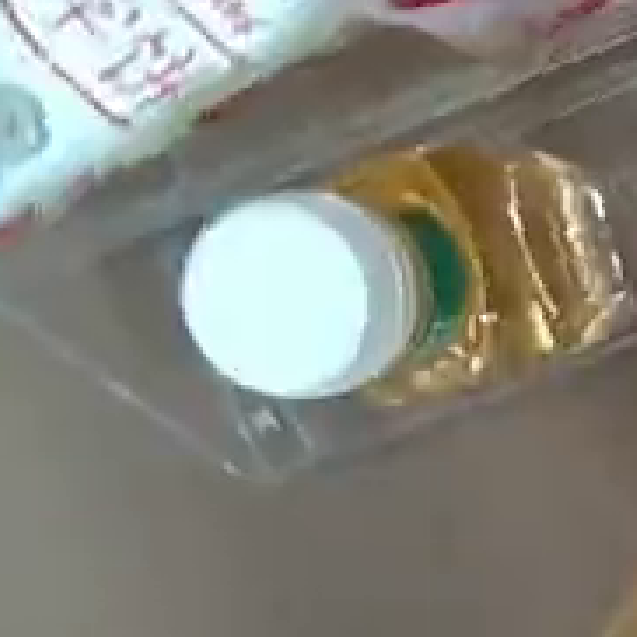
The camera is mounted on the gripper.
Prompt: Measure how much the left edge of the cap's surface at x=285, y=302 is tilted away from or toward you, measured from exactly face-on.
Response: away by 25 degrees

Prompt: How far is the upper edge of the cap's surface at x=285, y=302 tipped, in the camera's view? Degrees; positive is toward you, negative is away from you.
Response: 4

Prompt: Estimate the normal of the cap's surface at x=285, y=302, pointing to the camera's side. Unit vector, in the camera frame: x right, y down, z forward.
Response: [-0.41, 0.07, -0.91]

